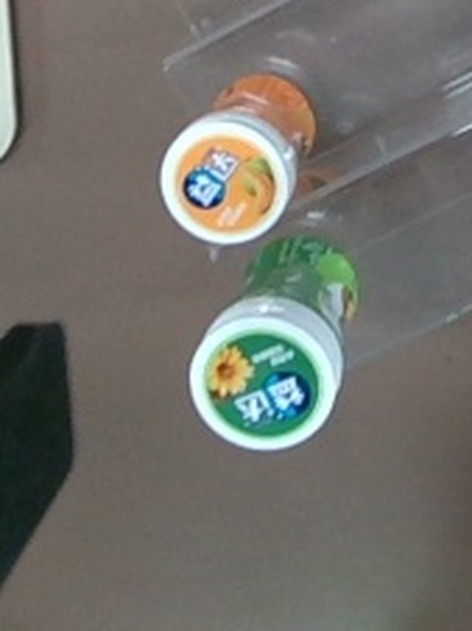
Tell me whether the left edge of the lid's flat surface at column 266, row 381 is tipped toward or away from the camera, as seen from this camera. away
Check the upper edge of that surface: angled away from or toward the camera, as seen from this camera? toward
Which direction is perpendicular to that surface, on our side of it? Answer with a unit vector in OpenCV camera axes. x=-0.25, y=0.41, z=-0.87
